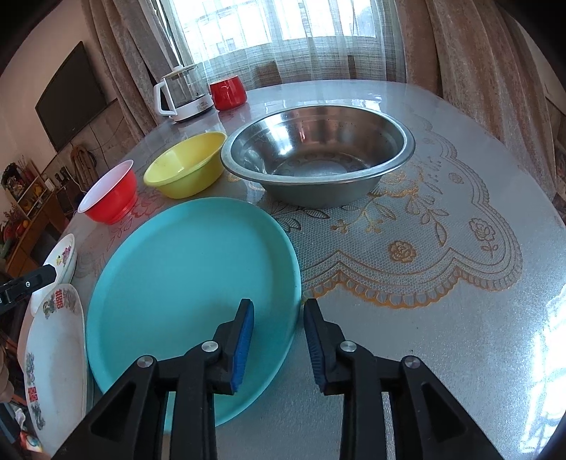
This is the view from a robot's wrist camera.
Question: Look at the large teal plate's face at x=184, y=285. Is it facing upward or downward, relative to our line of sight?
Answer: up

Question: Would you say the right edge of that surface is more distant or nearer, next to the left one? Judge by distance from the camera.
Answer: nearer

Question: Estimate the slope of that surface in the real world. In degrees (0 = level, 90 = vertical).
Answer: 1°

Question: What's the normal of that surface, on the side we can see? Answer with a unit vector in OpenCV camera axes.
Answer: x=-0.19, y=-0.64, z=-0.74

